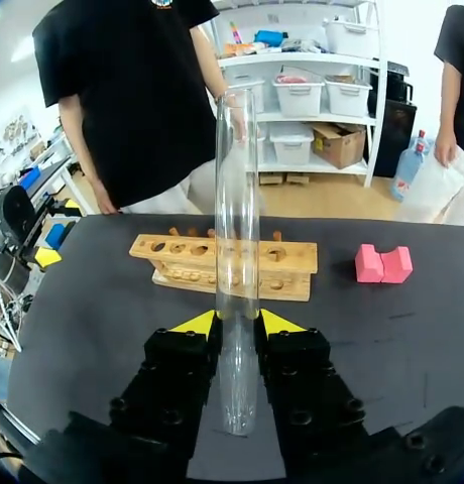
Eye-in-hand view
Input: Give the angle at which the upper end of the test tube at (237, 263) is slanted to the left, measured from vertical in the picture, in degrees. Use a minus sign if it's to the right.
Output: 1
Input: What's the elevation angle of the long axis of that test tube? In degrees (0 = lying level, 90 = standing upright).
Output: 32°
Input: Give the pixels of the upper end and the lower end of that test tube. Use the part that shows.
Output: (237, 89) and (241, 435)
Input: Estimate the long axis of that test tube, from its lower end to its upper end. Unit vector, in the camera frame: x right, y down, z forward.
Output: (-0.01, -0.99, 0.10)
